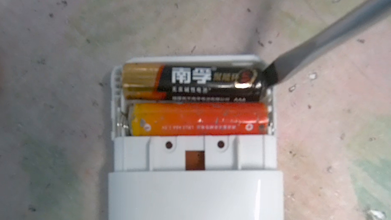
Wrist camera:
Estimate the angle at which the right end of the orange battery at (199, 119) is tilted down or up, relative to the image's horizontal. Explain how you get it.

Ends: right (269, 119); left (129, 119)
Result: 0°

